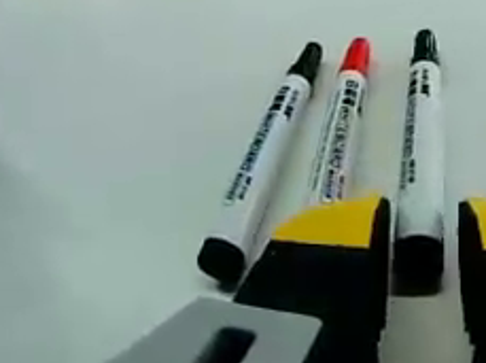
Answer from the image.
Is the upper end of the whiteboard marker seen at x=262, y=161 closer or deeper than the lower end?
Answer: deeper
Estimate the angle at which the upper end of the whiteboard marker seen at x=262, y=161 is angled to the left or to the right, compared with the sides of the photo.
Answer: 23 deg right
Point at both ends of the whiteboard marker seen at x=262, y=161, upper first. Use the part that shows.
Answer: x=314, y=42 and x=215, y=280
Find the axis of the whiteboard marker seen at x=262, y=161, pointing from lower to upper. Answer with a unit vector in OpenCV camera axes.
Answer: x=0.33, y=-0.72, z=0.61
